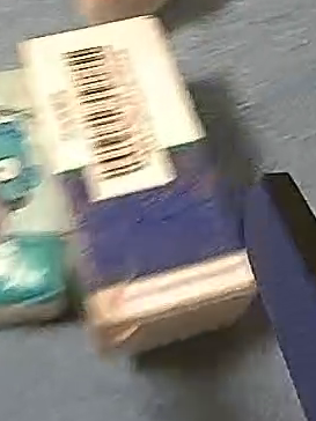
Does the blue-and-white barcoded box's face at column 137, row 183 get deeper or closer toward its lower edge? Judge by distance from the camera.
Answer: closer
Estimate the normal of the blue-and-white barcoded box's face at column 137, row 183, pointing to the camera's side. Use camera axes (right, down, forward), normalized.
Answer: (0.07, -0.38, -0.92)
